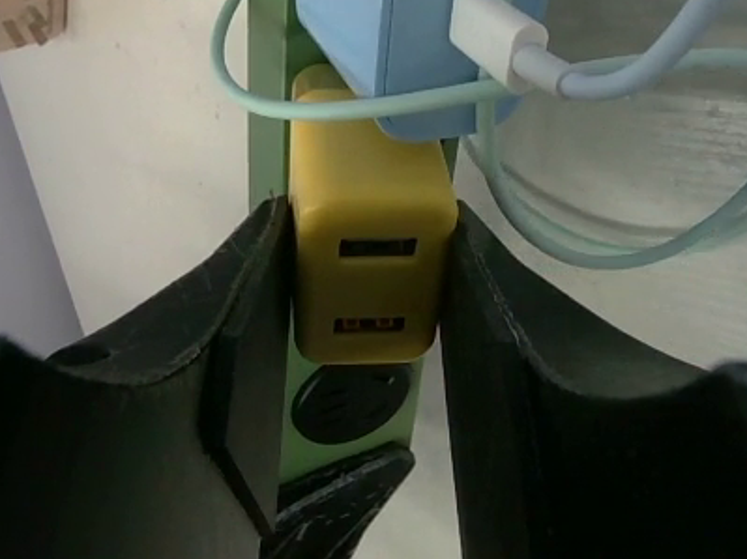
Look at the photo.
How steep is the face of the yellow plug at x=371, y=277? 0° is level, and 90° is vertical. 50 degrees.
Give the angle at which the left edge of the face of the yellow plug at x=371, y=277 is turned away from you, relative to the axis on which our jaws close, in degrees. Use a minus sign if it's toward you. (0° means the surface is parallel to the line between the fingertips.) -3
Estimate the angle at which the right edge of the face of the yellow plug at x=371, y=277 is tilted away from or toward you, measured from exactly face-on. Away from me by 4 degrees.
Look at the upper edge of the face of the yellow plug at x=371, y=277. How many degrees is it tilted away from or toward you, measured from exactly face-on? Toward me by 40 degrees.
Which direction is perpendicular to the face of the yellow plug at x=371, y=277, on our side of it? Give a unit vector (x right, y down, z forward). x=0.05, y=0.65, z=-0.76
